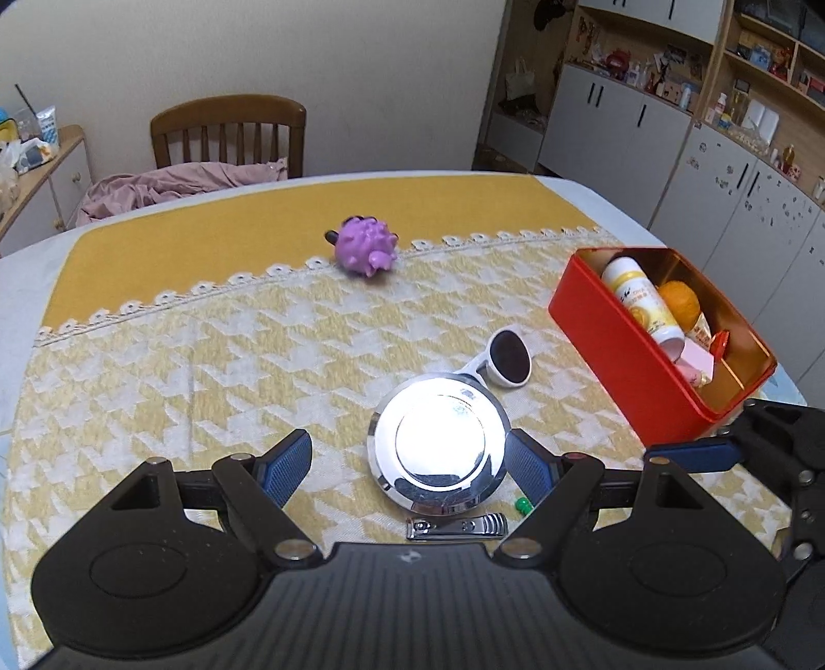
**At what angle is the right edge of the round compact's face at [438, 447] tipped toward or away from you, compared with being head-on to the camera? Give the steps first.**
Normal (right, down, forward): (0.01, -0.39, -0.92)
Result: 5° away.

